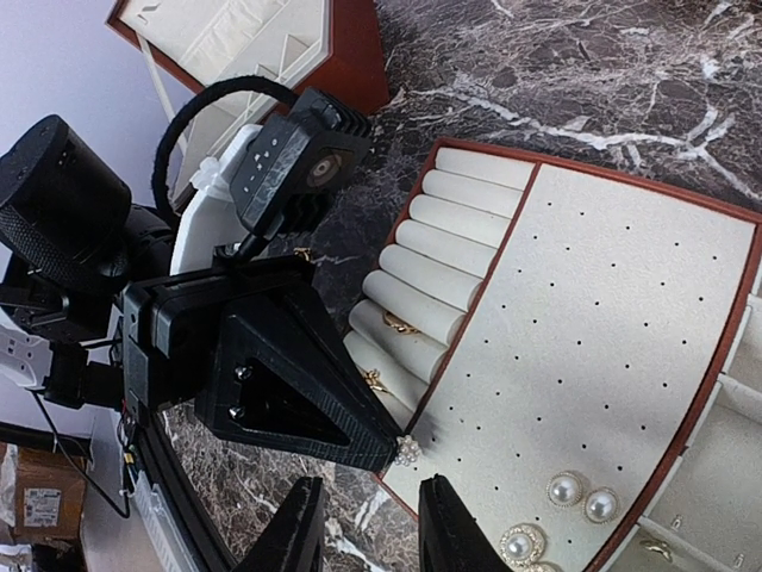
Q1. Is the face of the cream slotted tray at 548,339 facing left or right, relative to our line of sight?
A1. left

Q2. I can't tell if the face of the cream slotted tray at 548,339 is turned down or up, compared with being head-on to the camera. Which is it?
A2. up

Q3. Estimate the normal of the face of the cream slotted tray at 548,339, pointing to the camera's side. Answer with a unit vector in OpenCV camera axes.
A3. x=-0.65, y=-0.28, z=-0.71

